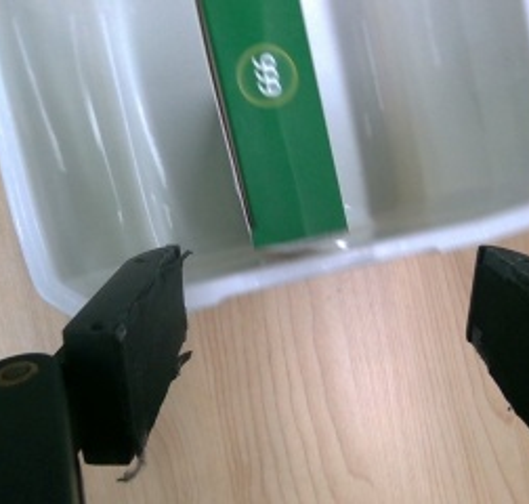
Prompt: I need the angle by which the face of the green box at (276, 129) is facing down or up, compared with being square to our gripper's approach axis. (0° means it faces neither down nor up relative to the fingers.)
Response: up by 16°

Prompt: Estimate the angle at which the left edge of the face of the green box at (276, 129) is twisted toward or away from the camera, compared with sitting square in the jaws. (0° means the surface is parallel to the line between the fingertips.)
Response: toward by 3°

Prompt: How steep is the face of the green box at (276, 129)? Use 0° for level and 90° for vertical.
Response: 2°

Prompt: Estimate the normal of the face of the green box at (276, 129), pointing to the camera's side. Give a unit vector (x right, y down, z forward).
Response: (0.00, 0.02, -1.00)

